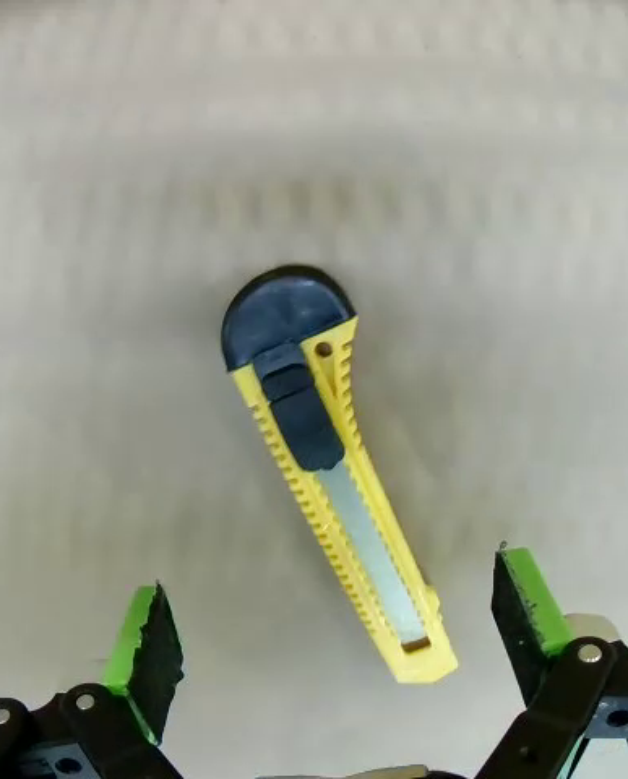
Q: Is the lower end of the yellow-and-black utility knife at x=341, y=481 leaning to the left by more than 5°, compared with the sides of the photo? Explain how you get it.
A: Ends: lower x=427, y=684; upper x=254, y=278
Result: No
